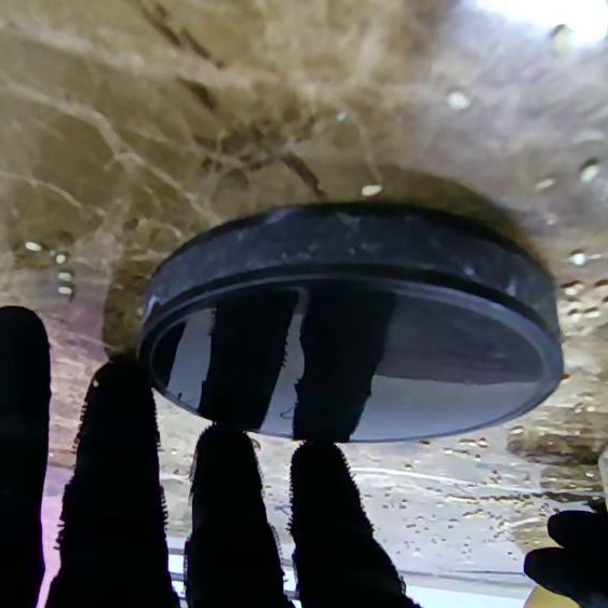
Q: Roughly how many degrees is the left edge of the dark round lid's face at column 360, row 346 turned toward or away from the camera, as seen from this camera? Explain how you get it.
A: Normal (right, down, forward): [-0.04, 0.85, -0.53]
Result: 0 degrees.
